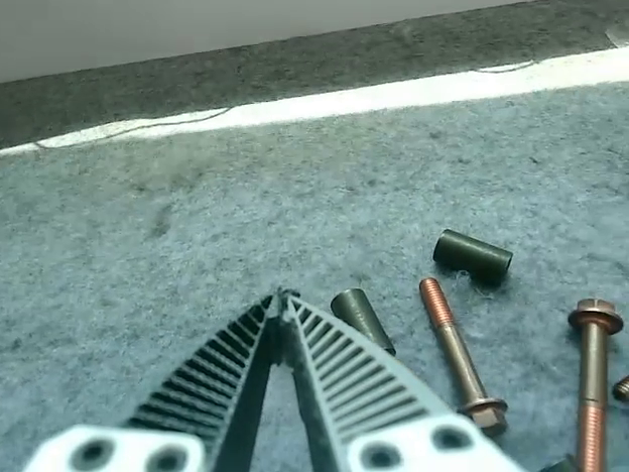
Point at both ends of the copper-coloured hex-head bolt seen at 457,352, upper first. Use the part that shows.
425,278 and 493,436
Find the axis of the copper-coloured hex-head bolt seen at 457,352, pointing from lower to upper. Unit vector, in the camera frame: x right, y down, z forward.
(-0.13, -0.66, 0.74)
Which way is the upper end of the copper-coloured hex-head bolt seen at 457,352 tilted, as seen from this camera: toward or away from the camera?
away
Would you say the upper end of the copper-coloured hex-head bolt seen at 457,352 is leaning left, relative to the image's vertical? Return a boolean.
true
